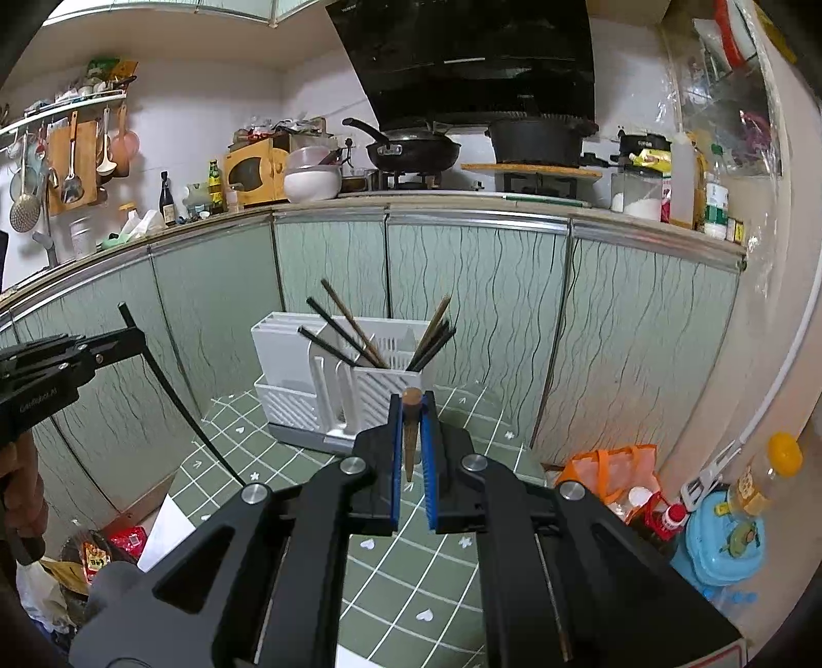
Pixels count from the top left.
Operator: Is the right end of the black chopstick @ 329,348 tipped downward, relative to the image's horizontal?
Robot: Yes.
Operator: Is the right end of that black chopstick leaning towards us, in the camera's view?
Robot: No.
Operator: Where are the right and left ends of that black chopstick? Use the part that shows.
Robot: 360,368 and 298,328
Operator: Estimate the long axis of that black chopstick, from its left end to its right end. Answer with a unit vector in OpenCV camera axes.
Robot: [0.56, 0.49, 0.67]
